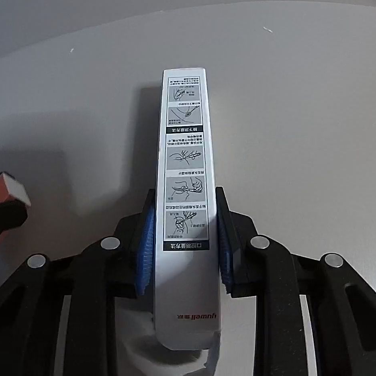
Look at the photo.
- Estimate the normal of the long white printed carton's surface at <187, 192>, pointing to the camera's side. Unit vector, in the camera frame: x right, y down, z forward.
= x=-0.06, y=-0.34, z=-0.94
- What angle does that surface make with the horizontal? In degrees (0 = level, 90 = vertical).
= 2 degrees.
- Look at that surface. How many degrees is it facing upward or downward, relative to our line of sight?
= 19 degrees up.
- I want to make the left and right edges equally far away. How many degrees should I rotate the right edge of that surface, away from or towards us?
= Turn it 4 degrees away from us.
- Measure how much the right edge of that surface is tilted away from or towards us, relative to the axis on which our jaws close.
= 4 degrees towards.
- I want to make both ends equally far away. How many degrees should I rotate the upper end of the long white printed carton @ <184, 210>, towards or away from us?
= Turn it 20 degrees towards us.
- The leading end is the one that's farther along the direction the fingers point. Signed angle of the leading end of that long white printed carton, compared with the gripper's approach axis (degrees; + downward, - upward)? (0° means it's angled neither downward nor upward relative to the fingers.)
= -44
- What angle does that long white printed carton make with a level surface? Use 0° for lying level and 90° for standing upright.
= 1 degree.
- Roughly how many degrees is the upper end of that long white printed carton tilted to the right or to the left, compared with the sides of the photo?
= 1 degree left.
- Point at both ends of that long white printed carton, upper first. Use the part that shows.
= <182, 68> and <187, 350>
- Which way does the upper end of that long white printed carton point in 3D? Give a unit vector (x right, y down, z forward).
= x=-0.02, y=-0.94, z=0.33
